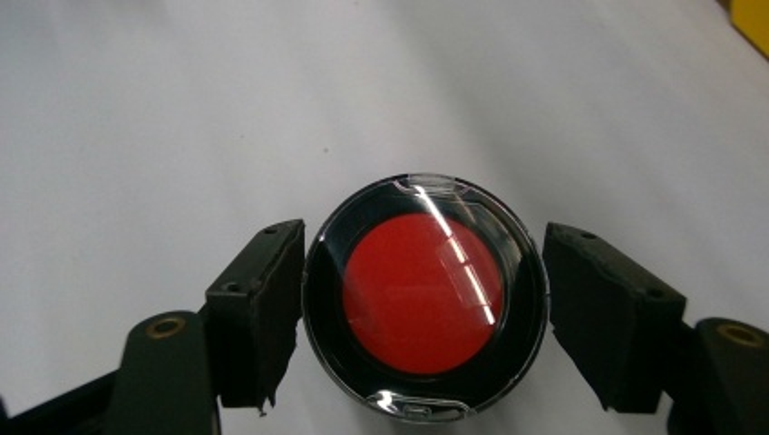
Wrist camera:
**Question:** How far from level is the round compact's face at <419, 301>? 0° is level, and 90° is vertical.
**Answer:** 3 deg

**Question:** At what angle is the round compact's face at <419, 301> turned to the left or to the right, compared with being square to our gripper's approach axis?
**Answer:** to the left by 2 deg

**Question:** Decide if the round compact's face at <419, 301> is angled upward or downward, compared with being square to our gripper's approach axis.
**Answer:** upward

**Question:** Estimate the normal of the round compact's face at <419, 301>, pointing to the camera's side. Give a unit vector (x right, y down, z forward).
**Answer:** [-0.02, -0.27, -0.96]

